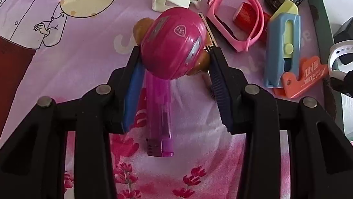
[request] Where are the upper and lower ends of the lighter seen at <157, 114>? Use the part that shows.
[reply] <157, 71> and <159, 157>
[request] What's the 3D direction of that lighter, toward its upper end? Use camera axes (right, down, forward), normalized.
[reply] [-0.04, -0.99, 0.11]
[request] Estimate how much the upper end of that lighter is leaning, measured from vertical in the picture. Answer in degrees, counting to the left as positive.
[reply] 1
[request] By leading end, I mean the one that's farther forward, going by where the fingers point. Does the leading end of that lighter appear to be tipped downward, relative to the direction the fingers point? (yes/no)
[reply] no
